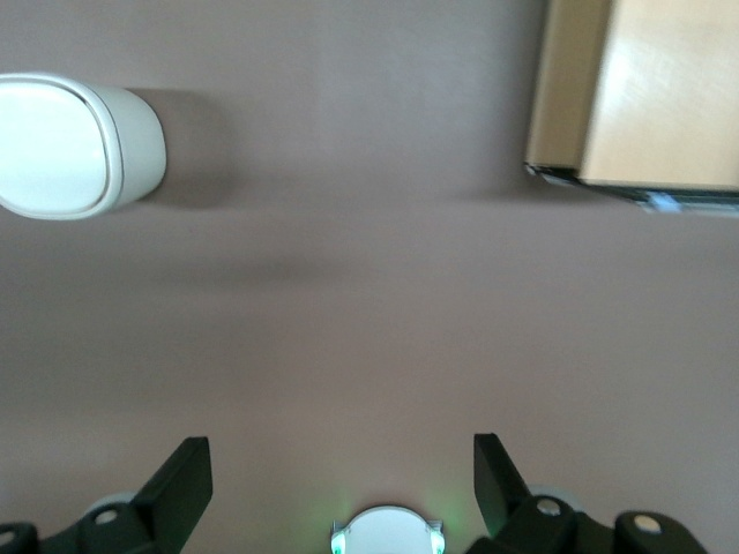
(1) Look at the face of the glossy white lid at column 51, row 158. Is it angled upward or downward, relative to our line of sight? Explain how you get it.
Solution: Normal (right, down, forward): x=0.03, y=0.35, z=-0.94
Result: Downward
